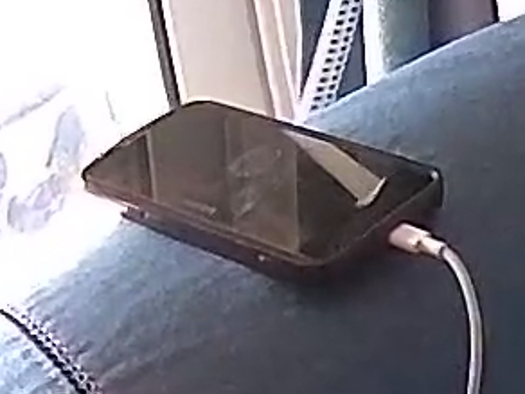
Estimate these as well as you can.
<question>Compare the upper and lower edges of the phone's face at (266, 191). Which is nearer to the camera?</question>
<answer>the lower edge</answer>
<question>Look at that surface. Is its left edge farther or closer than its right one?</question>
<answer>farther</answer>
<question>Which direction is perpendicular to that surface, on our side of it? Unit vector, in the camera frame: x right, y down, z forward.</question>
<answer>(-0.19, -0.85, -0.50)</answer>
